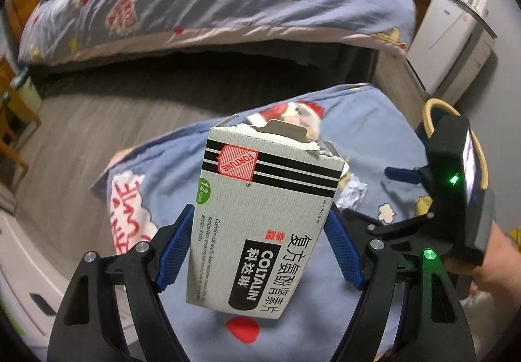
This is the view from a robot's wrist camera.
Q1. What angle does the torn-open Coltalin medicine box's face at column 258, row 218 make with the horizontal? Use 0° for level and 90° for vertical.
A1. 35 degrees

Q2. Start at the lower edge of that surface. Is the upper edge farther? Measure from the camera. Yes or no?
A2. No

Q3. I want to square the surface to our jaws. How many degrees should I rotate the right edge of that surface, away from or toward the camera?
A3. Turn it toward the camera by 2 degrees

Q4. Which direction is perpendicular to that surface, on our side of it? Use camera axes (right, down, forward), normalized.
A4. [0.04, 0.23, -0.97]

